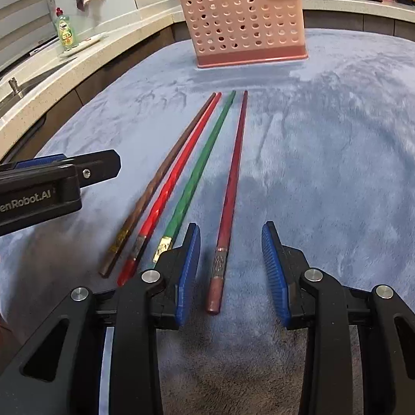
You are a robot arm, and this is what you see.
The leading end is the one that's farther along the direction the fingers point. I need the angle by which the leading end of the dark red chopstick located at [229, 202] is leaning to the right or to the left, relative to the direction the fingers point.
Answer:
8 degrees right
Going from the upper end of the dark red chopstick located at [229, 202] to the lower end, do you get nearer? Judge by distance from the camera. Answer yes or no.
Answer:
yes
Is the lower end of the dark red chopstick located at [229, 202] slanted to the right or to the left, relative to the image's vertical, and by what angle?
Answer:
9 degrees left
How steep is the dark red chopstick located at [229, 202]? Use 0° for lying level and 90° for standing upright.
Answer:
1 degree
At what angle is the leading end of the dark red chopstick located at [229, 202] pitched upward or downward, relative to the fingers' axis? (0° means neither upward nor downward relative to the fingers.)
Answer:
30 degrees up
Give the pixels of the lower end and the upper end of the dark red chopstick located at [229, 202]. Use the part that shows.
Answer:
[212, 314] and [246, 90]
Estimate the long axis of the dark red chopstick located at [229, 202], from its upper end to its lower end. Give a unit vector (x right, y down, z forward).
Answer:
(-0.18, 0.80, -0.58)
